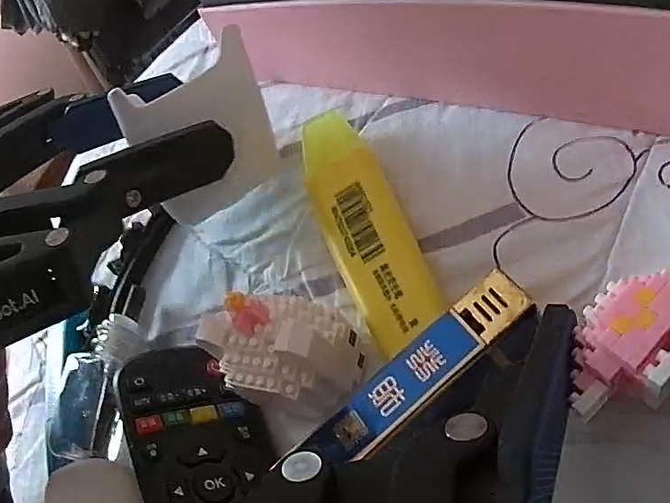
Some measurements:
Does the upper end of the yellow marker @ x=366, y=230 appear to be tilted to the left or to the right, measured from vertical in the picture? Left.
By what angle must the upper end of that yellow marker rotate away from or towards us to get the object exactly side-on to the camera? Turn it towards us by 42°.
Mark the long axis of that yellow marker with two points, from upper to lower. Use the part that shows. x=320, y=115 and x=420, y=342
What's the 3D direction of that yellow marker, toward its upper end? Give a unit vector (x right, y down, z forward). x=-0.29, y=-0.72, z=0.63
